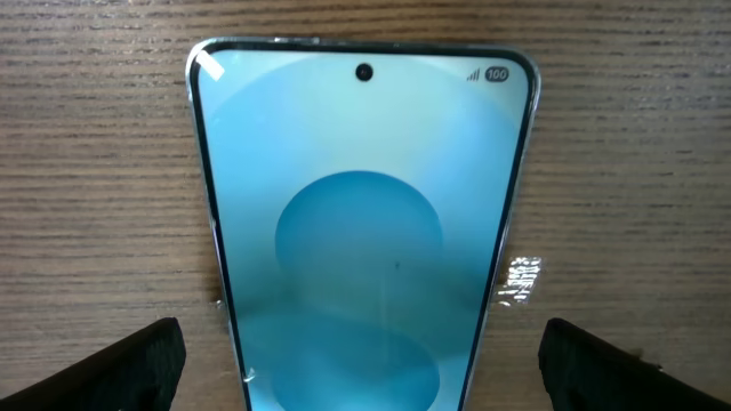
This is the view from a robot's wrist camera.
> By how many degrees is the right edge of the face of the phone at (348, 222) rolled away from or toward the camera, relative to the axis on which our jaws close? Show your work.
Normal (right, down, forward): x=0.03, y=0.44, z=-0.90
Line between the fingertips: x=1.00, y=0.01, z=0.00
Result: away from the camera by 2 deg
